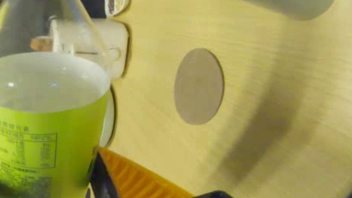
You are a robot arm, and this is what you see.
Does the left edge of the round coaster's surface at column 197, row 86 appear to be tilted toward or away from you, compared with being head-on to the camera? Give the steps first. Normal (right, down, forward): x=-0.86, y=-0.05, z=-0.51
Result: away
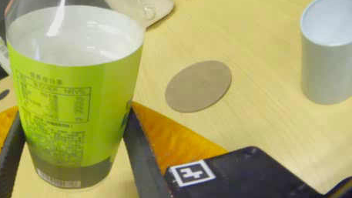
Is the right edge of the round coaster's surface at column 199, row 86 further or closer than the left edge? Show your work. Normal (right, down, forward): x=-0.36, y=-0.61, z=-0.70
Result: closer
